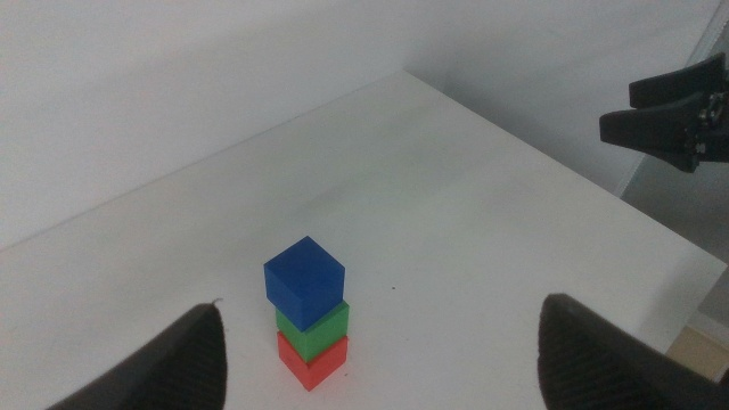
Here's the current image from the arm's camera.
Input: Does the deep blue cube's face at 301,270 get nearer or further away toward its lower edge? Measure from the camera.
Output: nearer
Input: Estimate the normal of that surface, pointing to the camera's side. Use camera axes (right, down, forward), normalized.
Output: x=0.06, y=-0.69, z=-0.72
